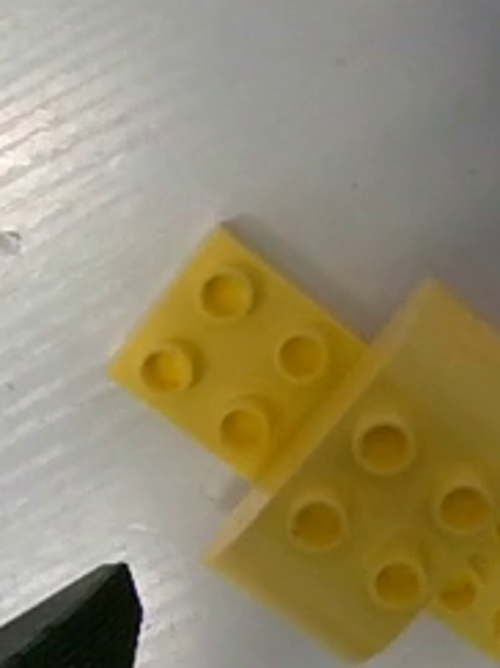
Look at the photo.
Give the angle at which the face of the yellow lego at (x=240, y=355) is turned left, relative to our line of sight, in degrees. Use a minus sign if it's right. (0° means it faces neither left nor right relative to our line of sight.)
3

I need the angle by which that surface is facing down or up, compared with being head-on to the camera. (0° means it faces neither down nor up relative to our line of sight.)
14 deg down

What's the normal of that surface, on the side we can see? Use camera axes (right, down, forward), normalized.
(-0.05, 0.22, -0.98)

